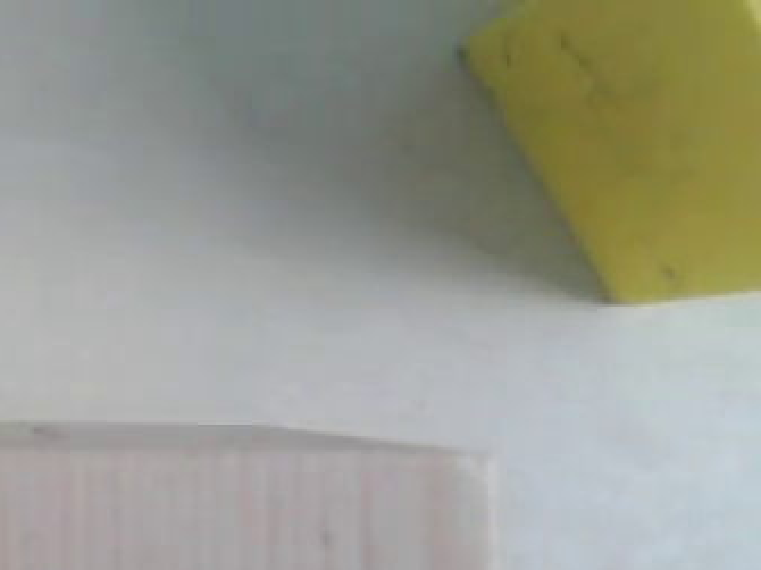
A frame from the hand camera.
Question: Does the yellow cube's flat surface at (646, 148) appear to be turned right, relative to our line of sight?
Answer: No

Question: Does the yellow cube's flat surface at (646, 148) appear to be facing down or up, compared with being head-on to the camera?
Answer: Down

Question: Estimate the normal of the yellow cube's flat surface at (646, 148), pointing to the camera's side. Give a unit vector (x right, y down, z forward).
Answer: x=-0.75, y=0.54, z=-0.39

